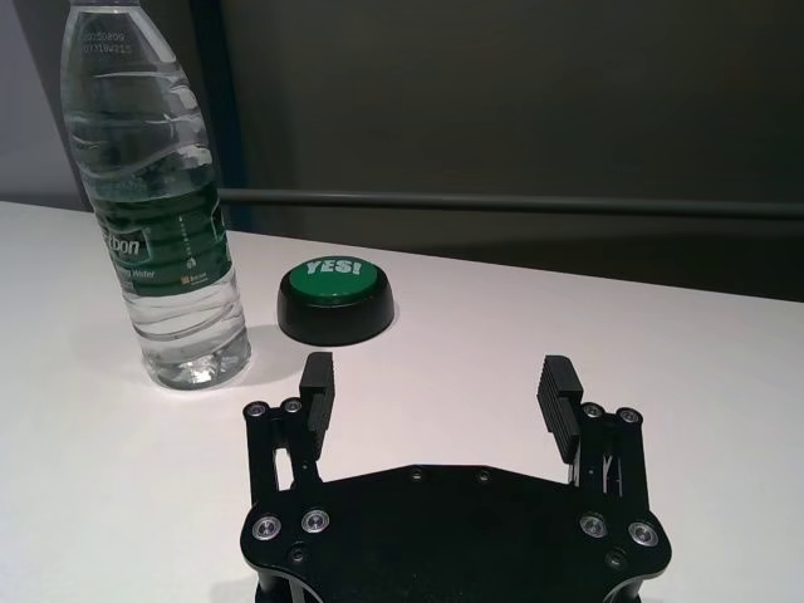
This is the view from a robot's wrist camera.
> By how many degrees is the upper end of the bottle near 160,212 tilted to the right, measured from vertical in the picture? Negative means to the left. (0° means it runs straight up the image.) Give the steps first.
Ends: upper 98,0; lower 211,385
Result: -16
